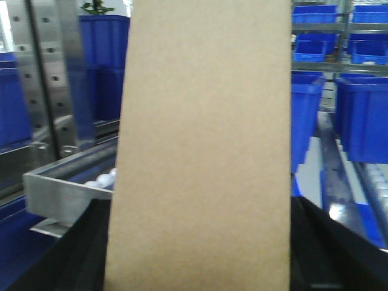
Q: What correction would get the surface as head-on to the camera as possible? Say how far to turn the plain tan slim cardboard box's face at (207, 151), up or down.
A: Turn it down by 1 deg
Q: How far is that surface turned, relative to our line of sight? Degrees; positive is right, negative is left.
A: 0
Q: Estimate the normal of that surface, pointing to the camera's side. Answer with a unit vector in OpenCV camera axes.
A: [-0.05, -0.04, -1.00]
